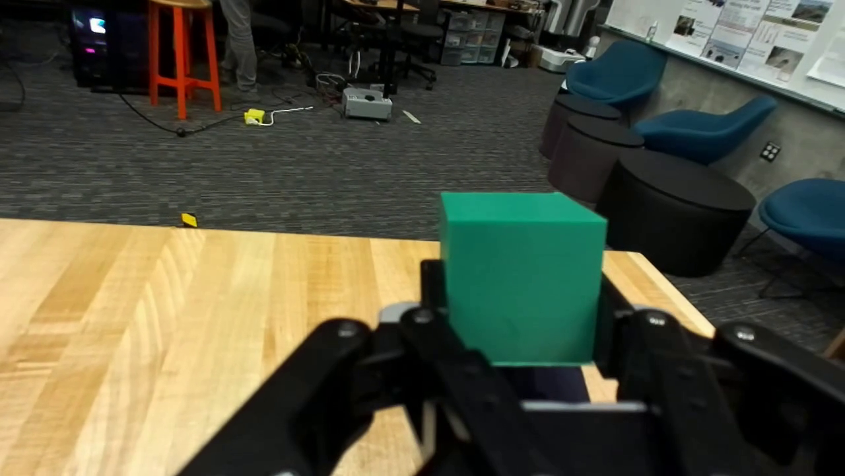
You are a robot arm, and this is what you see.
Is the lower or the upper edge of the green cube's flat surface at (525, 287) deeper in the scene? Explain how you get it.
Normal (right, down, forward): [0.02, 0.23, -0.97]
Result: The lower edge
